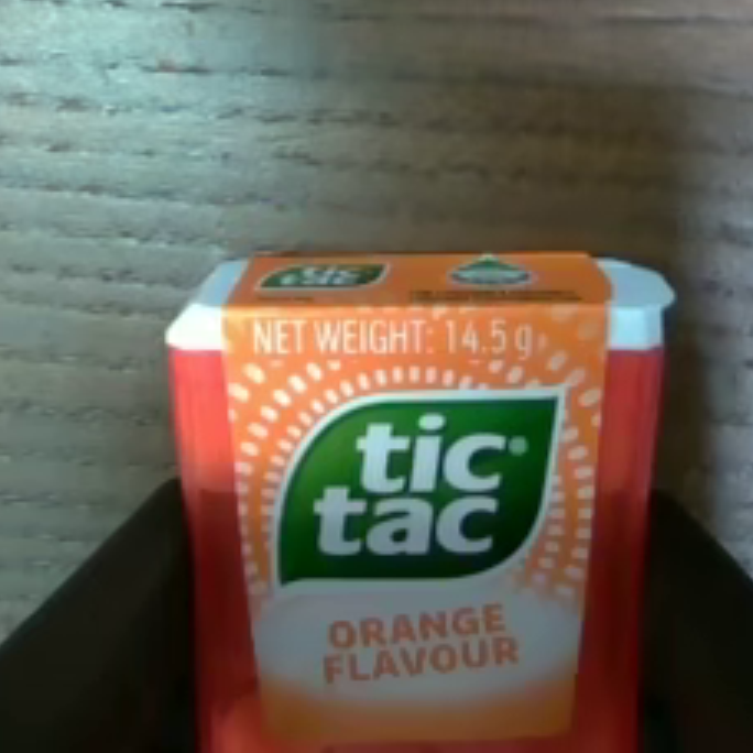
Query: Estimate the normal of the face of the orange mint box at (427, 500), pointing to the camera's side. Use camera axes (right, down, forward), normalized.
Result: x=-0.02, y=0.30, z=-0.95
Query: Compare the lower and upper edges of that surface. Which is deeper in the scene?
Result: Lower.
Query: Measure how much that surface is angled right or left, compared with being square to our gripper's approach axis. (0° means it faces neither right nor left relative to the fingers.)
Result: Right by 4°.
